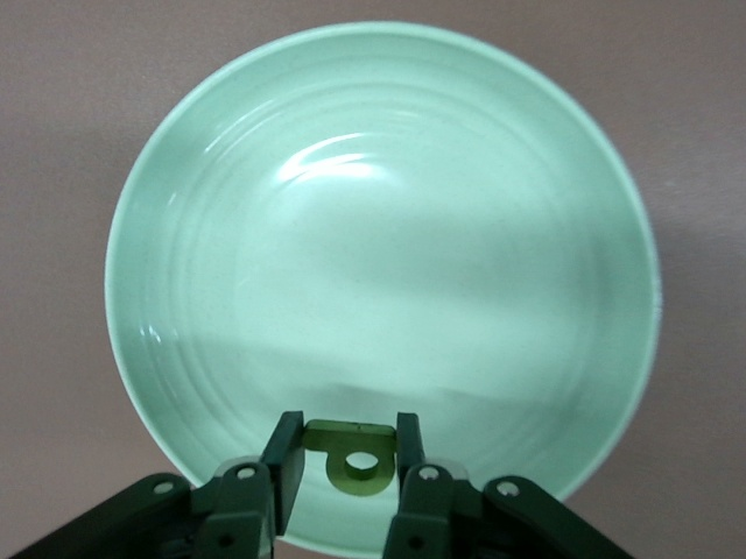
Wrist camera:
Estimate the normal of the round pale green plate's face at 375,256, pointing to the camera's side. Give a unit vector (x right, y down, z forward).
[-0.09, 0.20, -0.98]

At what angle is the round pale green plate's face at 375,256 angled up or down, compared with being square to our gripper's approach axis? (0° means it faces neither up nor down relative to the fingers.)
down by 7°

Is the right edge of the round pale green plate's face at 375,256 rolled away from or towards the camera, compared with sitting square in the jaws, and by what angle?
towards by 5°

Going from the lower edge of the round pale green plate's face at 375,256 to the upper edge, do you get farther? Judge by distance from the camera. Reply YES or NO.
NO

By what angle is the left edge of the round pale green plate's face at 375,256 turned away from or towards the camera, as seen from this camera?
away by 5°

